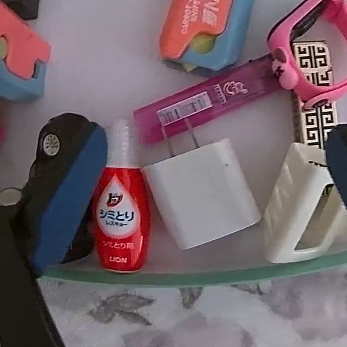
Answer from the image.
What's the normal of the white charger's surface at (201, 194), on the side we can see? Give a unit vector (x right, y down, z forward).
[-0.08, 0.04, -1.00]

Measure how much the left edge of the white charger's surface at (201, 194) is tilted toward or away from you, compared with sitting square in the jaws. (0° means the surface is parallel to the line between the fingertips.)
1 degree toward me

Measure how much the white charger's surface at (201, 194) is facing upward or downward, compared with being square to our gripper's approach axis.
36 degrees upward

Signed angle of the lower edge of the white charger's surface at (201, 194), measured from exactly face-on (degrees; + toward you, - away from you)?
-6

